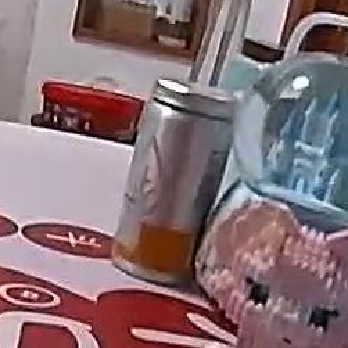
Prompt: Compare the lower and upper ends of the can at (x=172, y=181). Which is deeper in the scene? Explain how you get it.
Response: Ends: lower (x=147, y=280); upper (x=196, y=83)
Axis, upper to lower (right, down, forward): (-0.24, 0.95, 0.19)
Result: lower

